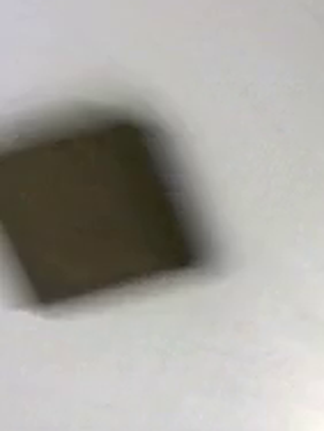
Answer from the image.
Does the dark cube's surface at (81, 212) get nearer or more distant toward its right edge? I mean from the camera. Nearer
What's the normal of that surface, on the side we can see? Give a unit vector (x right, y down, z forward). (-0.47, 0.04, -0.88)
